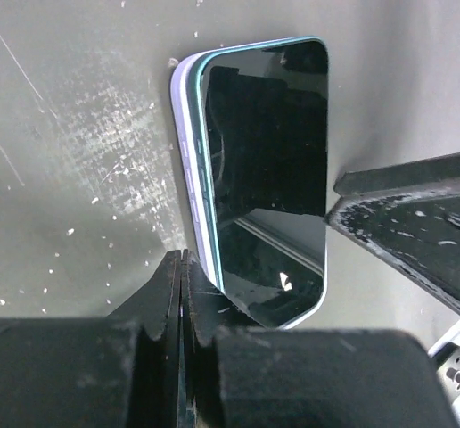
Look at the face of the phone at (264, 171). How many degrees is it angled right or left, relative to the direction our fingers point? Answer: 30 degrees right
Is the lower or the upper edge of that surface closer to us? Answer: The upper edge
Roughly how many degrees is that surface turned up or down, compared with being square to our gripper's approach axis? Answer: 30 degrees up
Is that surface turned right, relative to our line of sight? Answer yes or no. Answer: Yes
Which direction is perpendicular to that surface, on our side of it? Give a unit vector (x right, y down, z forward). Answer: (0.55, 0.31, -0.78)
